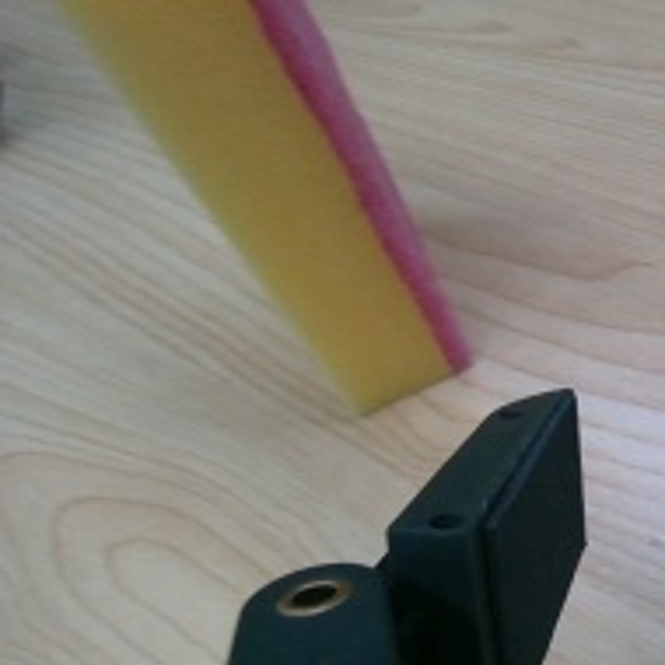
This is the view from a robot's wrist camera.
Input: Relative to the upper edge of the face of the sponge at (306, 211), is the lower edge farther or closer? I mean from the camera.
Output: farther
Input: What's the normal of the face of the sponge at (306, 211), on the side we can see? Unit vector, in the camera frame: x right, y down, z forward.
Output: (0.14, 0.60, -0.79)
